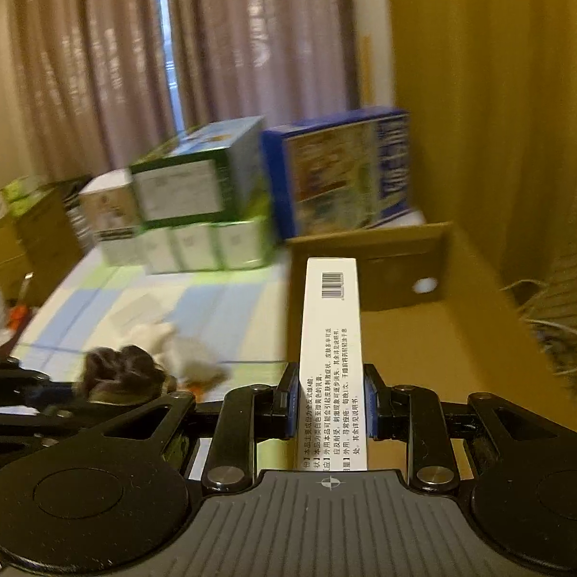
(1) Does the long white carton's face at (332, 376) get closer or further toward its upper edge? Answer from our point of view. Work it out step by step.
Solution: Normal (right, down, forward): x=-0.10, y=-0.70, z=-0.71
Result: further
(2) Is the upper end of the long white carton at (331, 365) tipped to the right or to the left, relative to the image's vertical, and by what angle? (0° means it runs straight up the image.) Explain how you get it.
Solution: Ends: upper (330, 258); lower (332, 471)
Result: 0 degrees
